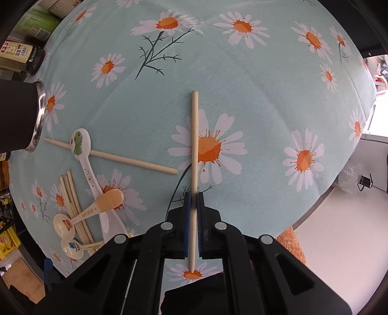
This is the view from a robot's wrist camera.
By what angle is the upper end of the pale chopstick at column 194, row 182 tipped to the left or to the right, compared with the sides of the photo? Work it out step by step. Ends: upper column 195, row 90; lower column 192, row 272
Result: 1° to the right.
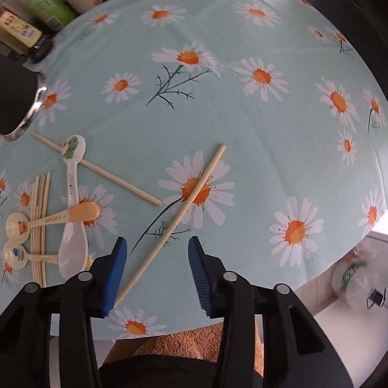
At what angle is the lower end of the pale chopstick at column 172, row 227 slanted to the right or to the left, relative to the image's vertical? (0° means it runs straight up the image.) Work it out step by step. Ends: lower column 114, row 305; upper column 225, row 144
Result: 35° to the left.
